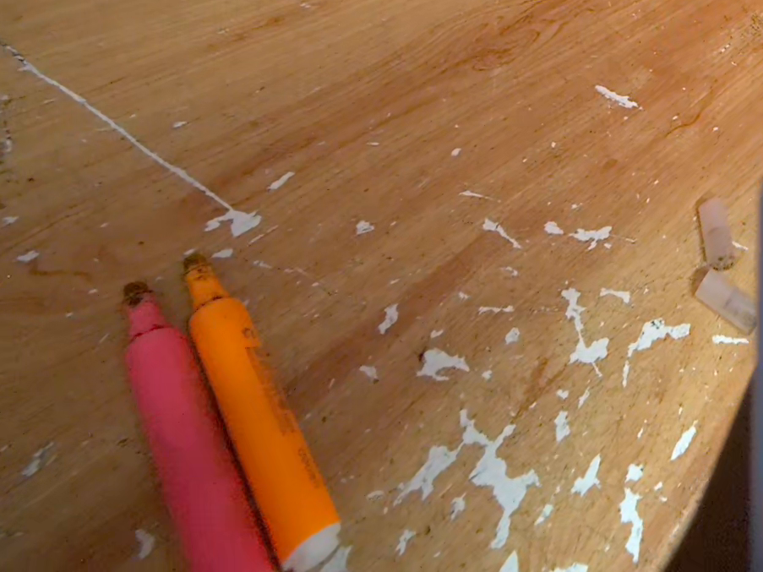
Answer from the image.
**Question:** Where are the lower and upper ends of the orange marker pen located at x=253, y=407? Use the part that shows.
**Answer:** x=318, y=565 and x=190, y=254

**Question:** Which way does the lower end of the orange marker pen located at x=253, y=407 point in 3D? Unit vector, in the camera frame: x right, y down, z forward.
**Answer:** [0.43, 0.79, -0.44]

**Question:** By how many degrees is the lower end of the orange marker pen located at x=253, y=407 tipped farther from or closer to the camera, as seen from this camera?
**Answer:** 24 degrees closer

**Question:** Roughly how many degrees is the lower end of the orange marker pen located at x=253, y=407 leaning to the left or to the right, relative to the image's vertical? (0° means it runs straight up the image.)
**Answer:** 22 degrees right

